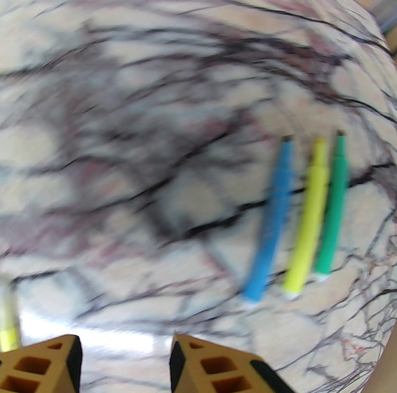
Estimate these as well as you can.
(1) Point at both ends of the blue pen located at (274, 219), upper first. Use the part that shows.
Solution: (287, 135) and (249, 301)
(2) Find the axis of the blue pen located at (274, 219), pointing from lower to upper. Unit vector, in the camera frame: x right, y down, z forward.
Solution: (0.23, -0.97, 0.05)
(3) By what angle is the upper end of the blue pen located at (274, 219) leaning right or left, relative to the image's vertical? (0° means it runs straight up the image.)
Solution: Right by 13°.
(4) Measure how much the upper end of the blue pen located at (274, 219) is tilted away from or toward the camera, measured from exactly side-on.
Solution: Away from the camera by 2°.
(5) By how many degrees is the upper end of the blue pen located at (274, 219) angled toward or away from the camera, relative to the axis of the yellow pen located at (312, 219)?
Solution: Toward the camera by 3°.
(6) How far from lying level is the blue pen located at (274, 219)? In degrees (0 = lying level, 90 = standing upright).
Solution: 1°.
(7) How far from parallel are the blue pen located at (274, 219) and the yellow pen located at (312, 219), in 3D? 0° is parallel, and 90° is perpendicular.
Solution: 3°.
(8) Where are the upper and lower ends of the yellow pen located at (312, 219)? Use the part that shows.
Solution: (321, 138) and (290, 297)
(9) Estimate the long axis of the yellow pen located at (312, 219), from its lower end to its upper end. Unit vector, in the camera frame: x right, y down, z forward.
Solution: (0.25, -0.96, 0.10)
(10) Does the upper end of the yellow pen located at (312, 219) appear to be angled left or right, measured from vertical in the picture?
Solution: Right.
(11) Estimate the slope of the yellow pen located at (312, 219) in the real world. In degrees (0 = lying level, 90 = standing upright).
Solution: 2°.
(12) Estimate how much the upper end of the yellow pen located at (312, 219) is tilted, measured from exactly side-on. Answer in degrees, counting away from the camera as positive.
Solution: 8
